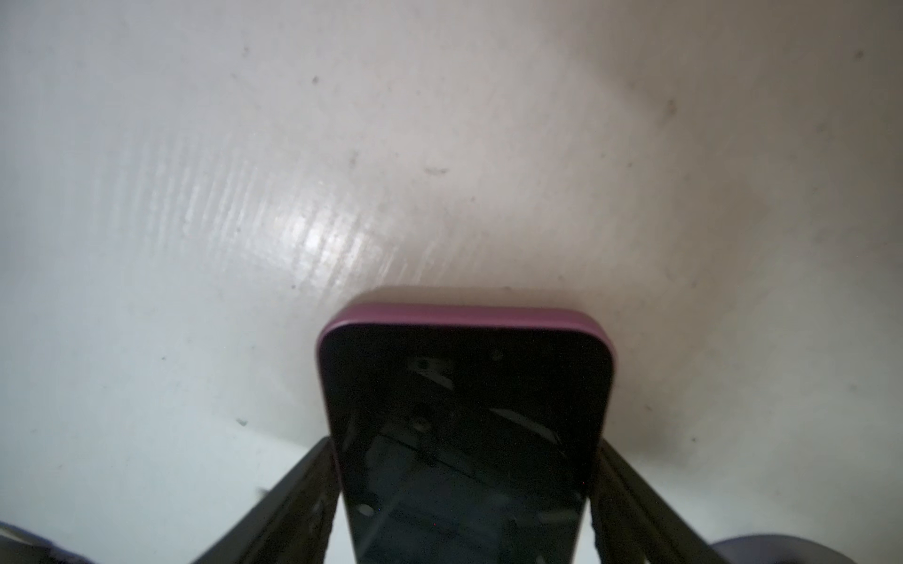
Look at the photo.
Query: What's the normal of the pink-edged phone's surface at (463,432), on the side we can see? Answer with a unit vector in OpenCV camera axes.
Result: [-0.03, 0.38, -0.93]
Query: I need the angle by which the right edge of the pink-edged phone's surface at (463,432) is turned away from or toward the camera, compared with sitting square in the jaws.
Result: 0 degrees
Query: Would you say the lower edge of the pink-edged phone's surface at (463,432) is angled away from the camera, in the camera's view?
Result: yes
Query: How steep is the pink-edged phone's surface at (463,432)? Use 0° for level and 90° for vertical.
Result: 1 degree
